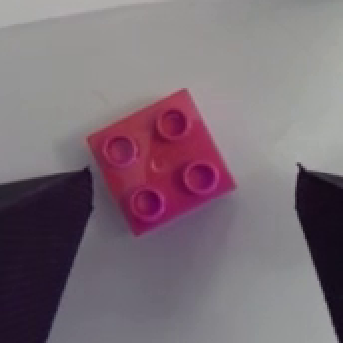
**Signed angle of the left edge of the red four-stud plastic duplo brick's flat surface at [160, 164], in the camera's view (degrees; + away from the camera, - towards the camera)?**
7

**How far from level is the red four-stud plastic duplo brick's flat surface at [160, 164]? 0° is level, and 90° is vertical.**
3°

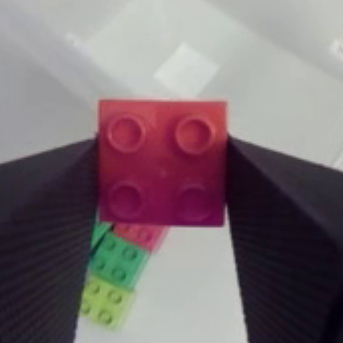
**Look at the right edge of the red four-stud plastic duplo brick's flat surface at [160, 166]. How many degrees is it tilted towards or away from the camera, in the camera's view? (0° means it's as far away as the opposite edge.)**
3° towards

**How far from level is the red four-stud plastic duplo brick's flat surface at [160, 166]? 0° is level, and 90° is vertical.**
26°

